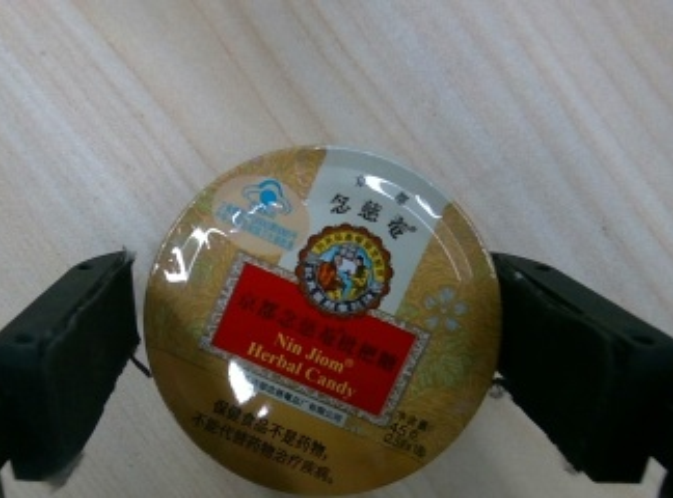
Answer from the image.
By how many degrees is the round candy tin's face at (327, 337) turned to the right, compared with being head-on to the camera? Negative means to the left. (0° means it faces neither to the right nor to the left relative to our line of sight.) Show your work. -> Normal (right, down, forward): (0.14, 0.10, -0.99)
Result: 7
